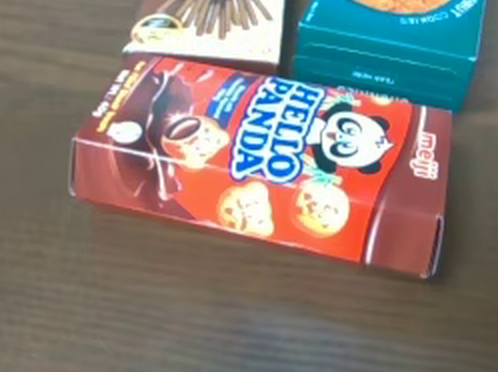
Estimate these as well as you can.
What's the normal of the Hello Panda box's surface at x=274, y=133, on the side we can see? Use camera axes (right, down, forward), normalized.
(0.00, -0.61, -0.79)

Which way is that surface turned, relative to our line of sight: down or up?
Up

